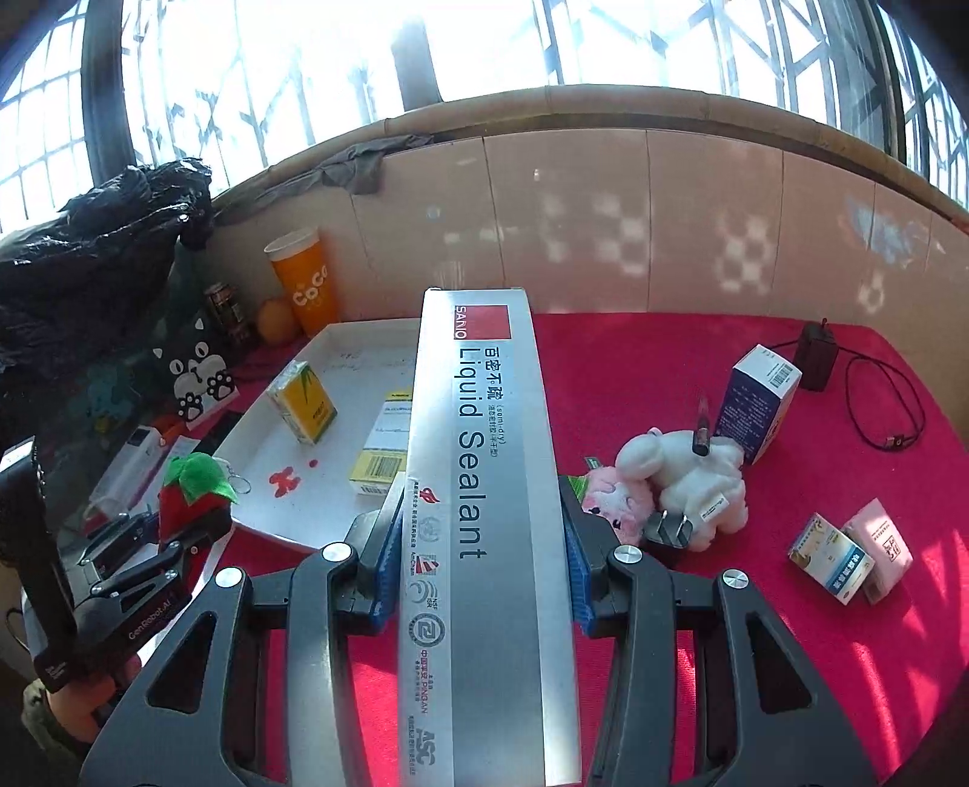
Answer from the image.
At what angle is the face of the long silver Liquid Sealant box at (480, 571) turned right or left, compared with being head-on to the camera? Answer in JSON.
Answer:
{"direction": "right", "degrees": 2}
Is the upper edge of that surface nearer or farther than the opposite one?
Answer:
Farther.
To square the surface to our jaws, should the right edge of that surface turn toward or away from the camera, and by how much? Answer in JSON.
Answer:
{"turn": "toward", "degrees": 2}
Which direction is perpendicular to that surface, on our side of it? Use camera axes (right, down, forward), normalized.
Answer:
[0.04, -0.67, -0.74]
